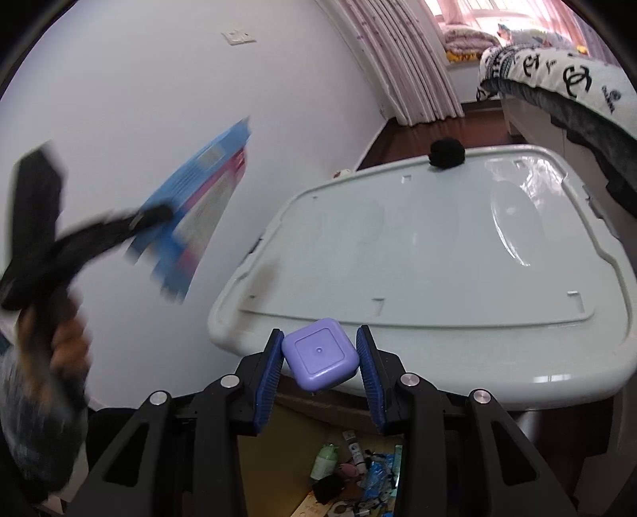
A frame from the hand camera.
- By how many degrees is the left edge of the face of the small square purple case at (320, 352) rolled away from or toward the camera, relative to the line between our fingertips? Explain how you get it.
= Normal (right, down, forward): [-0.12, -0.64, -0.76]
Line between the fingertips: [1.00, 0.00, -0.01]
Result: Away from the camera by 6°.
